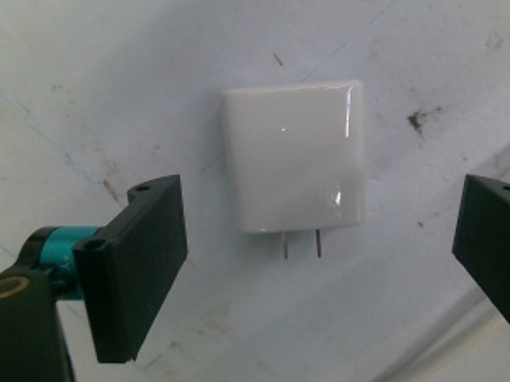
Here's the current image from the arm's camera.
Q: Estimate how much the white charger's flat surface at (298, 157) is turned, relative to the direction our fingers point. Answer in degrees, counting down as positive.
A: -3
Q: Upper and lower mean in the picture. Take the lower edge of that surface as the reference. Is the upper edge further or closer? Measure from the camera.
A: closer
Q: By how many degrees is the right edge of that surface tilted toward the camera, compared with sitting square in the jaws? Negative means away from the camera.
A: 0
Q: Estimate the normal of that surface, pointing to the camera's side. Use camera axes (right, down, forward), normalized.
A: [-0.09, 0.25, -0.96]
